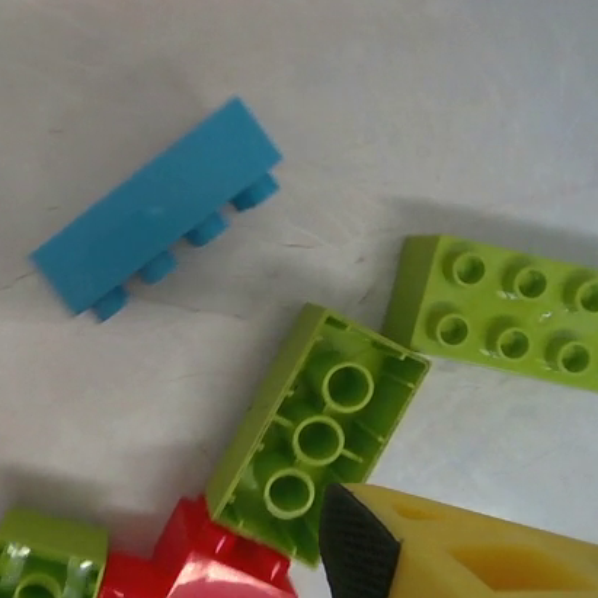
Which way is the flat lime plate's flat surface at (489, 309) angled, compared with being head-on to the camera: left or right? Right.
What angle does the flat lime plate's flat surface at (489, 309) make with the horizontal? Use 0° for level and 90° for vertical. 1°.
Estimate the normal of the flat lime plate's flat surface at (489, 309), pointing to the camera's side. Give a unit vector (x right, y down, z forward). [0.25, 0.07, -0.97]
